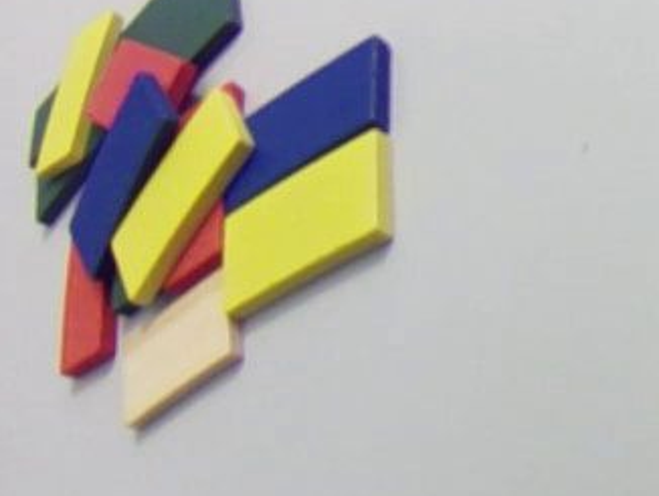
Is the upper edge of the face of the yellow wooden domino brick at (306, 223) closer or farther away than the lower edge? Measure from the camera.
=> farther away
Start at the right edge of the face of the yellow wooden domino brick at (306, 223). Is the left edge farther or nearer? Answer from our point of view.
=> farther
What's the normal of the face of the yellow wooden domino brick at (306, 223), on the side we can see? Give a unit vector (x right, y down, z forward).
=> [-0.65, -0.29, -0.70]
